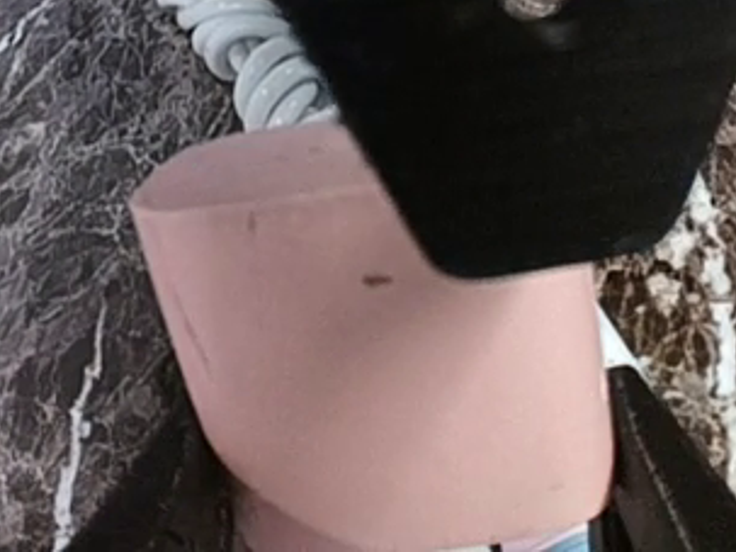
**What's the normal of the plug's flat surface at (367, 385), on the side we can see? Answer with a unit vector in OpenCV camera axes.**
[-0.08, 0.43, -0.90]

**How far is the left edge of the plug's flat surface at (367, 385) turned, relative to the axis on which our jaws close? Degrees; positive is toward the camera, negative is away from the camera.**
-1

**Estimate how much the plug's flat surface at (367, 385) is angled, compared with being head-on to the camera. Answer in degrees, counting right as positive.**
-5

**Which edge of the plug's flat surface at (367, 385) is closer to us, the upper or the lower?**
upper

